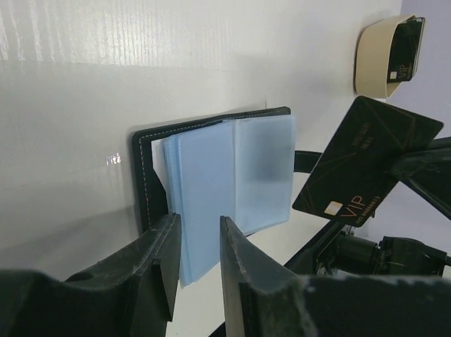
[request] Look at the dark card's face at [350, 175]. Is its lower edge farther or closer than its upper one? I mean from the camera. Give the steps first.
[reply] Normal (right, down, forward): x=-0.28, y=0.42, z=-0.86
Result: Farther.
